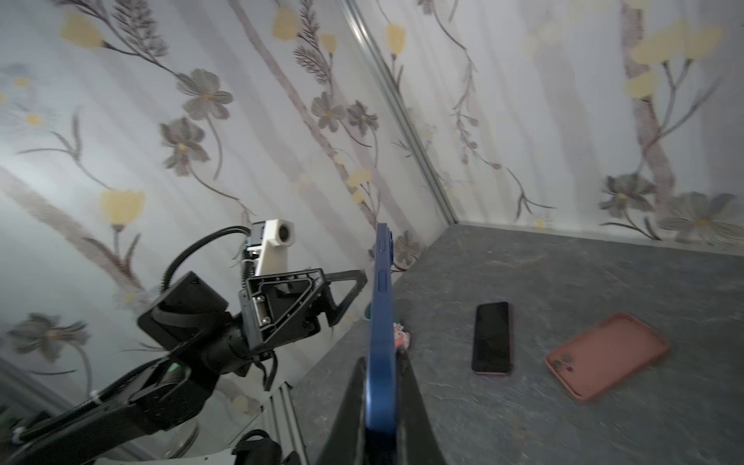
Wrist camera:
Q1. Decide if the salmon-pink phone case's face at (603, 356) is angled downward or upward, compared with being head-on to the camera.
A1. Up

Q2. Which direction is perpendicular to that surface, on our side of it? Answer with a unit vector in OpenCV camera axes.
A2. (-0.51, -0.78, -0.35)

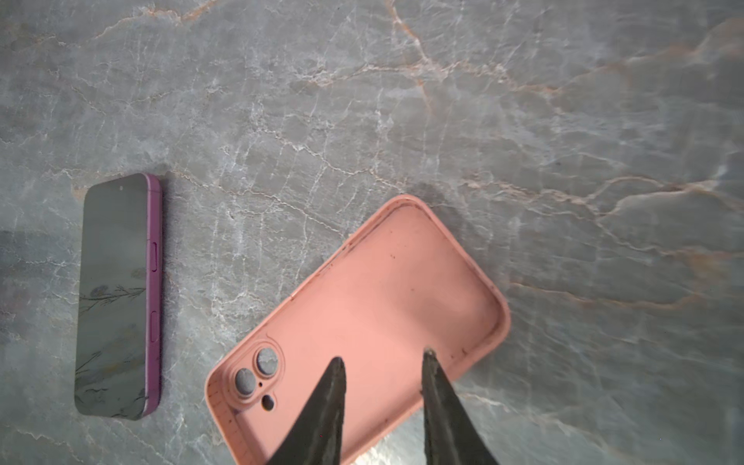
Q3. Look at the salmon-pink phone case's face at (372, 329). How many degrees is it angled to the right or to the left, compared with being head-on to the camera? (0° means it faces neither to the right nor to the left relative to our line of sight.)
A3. Left by 19 degrees

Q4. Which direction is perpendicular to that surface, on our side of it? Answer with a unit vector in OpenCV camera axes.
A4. (-0.32, -0.09, -0.94)

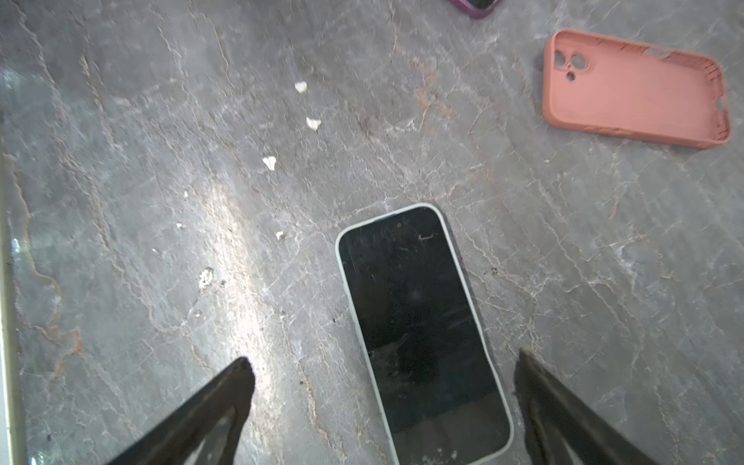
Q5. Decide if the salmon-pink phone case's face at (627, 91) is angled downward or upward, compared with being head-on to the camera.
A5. Up

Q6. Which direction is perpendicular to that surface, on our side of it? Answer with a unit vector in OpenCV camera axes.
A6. (0.03, -0.15, -0.99)

